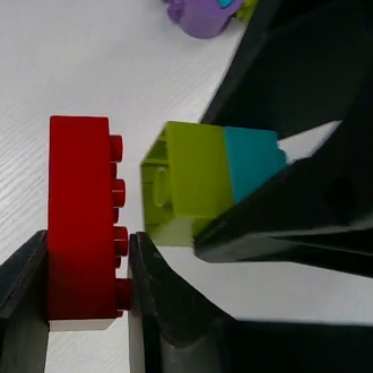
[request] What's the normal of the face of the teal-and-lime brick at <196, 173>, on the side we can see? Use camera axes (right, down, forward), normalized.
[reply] x=0.35, y=-0.36, z=-0.86
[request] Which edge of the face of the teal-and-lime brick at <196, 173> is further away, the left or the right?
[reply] the right edge
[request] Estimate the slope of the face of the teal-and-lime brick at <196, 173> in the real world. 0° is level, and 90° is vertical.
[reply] 21 degrees
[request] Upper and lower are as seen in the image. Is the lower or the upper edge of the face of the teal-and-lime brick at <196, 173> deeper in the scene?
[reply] the upper edge
